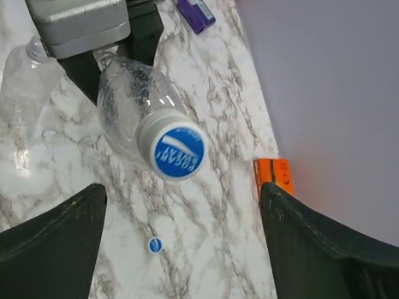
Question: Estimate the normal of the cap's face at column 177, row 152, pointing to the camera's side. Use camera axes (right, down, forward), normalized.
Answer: [0.33, 0.32, -0.89]

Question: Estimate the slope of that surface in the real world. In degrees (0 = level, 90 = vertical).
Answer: 37 degrees

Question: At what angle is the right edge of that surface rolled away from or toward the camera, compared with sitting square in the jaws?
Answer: away from the camera by 19 degrees

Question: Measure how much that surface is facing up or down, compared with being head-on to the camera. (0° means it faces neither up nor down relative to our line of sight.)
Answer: down by 20 degrees

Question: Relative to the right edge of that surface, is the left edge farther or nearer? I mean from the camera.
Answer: nearer

